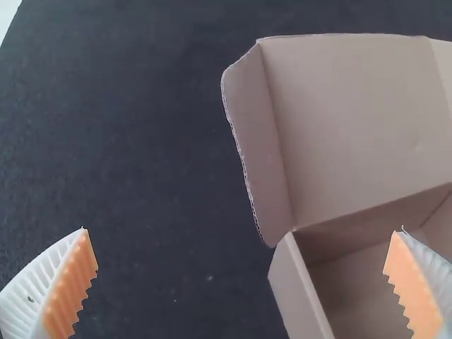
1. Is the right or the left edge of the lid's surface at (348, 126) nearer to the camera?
left
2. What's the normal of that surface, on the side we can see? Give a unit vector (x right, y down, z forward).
(0.22, -0.04, -0.98)
